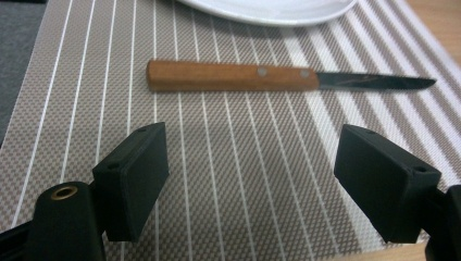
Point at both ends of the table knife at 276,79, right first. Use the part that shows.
434,84 and 147,76
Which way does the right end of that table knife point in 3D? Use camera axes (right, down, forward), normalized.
(0.96, -0.04, 0.29)
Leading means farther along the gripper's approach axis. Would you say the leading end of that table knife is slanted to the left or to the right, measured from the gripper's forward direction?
Right
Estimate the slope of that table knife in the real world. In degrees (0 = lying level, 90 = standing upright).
3°
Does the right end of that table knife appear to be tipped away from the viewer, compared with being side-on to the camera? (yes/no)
Yes
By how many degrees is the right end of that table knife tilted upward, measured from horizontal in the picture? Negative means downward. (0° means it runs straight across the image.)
-2
